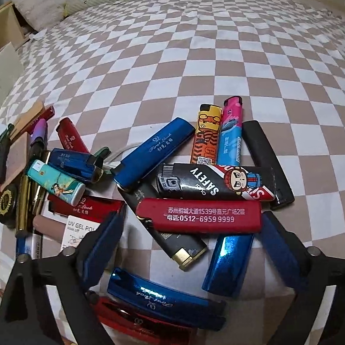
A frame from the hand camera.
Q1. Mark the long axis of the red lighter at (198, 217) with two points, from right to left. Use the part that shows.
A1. (261, 215) and (135, 214)

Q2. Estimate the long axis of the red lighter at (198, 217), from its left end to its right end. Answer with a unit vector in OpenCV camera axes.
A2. (0.99, 0.01, -0.14)

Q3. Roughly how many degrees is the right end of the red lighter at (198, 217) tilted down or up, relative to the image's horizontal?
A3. down by 1 deg

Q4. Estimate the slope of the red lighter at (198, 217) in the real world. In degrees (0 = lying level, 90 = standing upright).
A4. 2 deg

